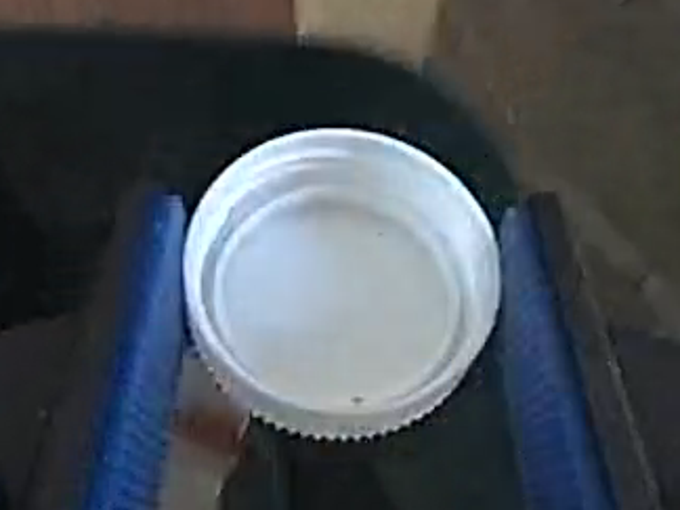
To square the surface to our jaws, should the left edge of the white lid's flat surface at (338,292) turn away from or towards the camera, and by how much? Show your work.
Normal (right, down, forward): (0.05, -0.34, -0.94)
Line between the fingertips: (1.00, 0.00, 0.01)
Result: Turn it away from the camera by 2 degrees
